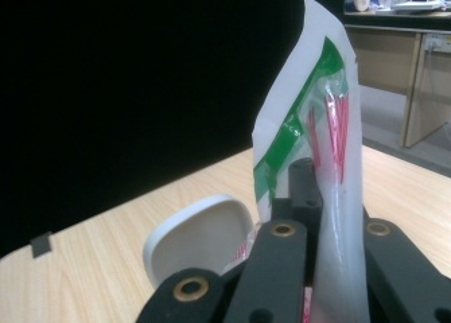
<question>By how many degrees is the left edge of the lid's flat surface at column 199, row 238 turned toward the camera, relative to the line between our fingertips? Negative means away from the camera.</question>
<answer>45</answer>
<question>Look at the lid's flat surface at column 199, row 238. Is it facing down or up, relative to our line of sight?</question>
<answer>Down.</answer>
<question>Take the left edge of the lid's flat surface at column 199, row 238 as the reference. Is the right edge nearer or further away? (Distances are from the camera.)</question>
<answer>Further away.</answer>
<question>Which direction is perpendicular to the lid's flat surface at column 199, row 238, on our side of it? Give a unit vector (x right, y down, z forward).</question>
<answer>x=0.58, y=0.32, z=-0.75</answer>
